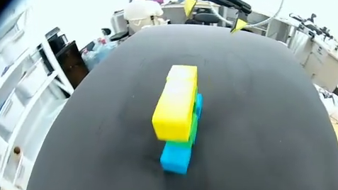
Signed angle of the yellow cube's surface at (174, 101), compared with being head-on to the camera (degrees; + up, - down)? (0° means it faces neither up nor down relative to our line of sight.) 46
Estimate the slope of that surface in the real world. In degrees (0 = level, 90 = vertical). 1 degree
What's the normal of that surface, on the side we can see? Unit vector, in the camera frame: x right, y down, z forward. (-0.09, -0.75, -0.66)
